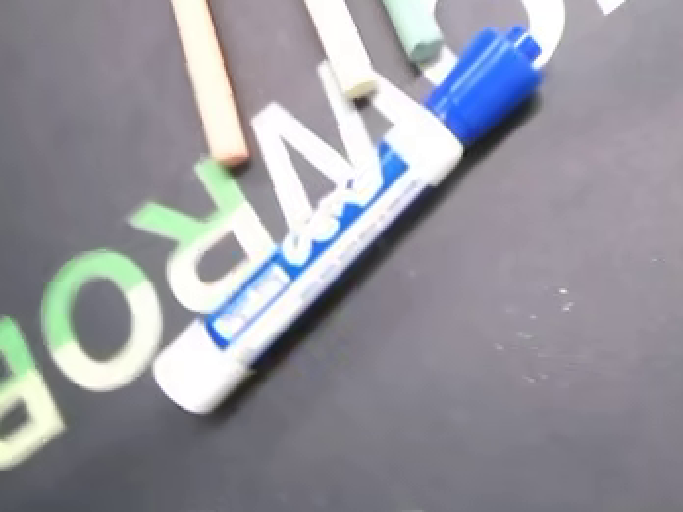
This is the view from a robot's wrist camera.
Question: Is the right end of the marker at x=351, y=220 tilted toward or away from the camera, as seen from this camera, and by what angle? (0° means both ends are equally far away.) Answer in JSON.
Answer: {"direction": "toward", "degrees": 7}

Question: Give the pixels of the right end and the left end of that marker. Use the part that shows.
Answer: x=536, y=43 and x=168, y=396

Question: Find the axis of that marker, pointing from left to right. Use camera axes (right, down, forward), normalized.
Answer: x=0.72, y=-0.68, z=-0.15

